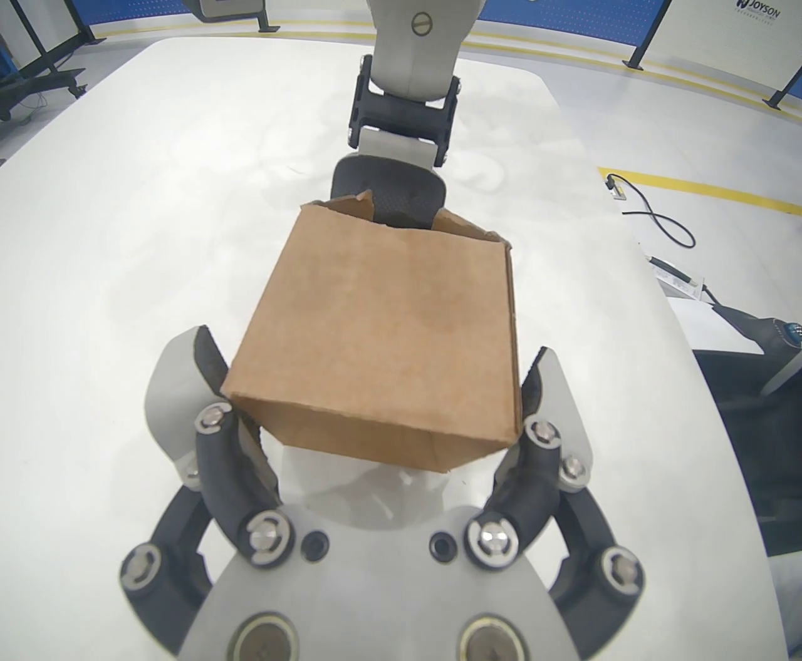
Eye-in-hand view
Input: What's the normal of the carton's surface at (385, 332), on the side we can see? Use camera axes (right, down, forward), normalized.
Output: x=0.10, y=-0.54, z=-0.84
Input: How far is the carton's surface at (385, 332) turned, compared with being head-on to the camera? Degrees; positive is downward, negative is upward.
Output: -32
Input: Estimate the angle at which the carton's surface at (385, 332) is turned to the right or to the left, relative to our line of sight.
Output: 4 deg right
